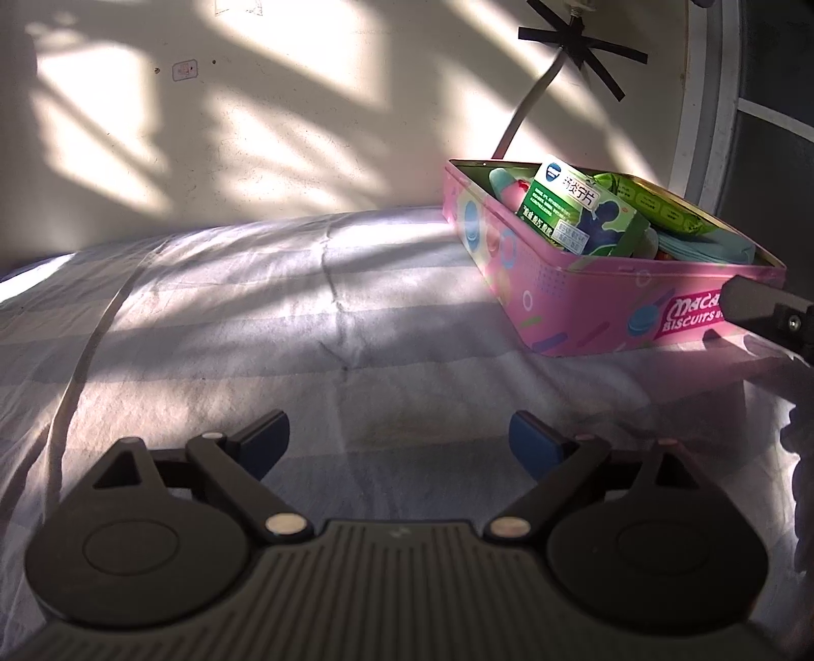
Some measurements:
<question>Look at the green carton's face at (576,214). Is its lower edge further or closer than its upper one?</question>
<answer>Closer.</answer>
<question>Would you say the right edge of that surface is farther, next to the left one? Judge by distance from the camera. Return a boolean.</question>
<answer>False</answer>
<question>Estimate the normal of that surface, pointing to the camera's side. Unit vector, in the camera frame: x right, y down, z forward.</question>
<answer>[-0.87, -0.11, -0.48]</answer>
